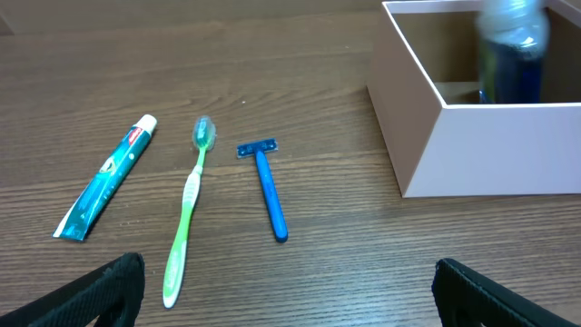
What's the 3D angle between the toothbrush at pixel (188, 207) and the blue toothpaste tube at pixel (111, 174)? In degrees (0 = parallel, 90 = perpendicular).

14 degrees

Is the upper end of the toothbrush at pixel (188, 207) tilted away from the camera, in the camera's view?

yes

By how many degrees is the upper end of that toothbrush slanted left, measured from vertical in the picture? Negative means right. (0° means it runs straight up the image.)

-13

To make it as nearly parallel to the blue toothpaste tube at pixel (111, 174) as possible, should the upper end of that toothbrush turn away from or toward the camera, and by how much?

turn it 9 degrees toward the camera

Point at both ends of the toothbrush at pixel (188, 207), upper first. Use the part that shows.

(209, 117) and (166, 308)

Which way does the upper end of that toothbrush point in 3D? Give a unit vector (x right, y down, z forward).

x=-0.04, y=-0.74, z=0.67

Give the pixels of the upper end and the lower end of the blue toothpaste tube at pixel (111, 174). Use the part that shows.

(152, 116) and (63, 240)

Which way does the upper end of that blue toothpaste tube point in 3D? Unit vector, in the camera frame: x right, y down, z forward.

x=0.20, y=-0.76, z=0.61

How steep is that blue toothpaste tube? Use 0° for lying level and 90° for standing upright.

3 degrees

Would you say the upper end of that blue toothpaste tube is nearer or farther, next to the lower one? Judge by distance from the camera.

farther

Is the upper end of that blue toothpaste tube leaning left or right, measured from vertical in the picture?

right

